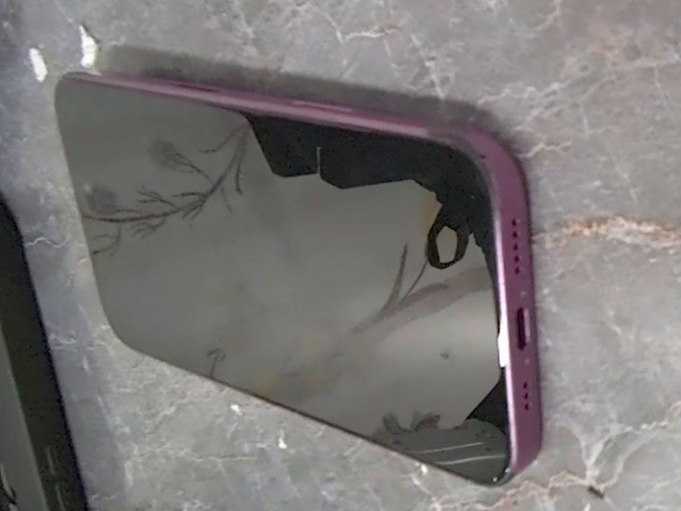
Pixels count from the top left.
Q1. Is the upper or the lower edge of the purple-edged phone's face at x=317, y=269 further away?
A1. Lower.

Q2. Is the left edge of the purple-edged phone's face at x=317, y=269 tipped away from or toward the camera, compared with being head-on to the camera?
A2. Away.

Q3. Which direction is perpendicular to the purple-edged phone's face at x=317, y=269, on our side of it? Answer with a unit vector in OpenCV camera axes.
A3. [-0.81, 0.29, -0.51]

